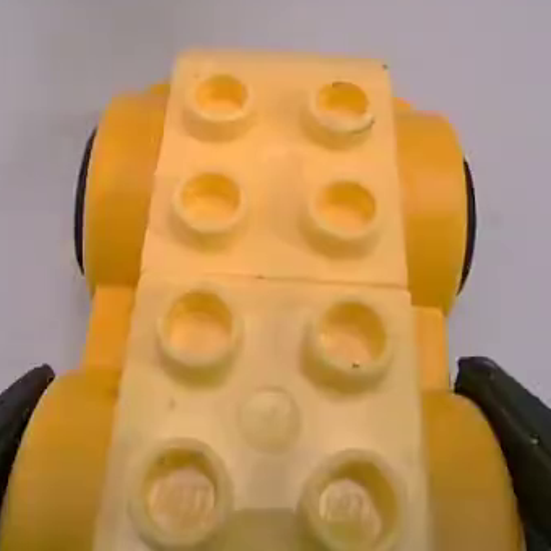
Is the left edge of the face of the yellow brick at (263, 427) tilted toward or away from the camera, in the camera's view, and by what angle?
4 degrees toward the camera
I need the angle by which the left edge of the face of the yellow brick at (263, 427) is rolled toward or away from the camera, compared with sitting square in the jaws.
3 degrees toward the camera
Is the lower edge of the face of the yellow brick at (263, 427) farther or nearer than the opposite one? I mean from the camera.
nearer
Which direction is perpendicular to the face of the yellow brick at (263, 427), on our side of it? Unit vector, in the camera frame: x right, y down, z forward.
[0.08, -0.40, -0.91]
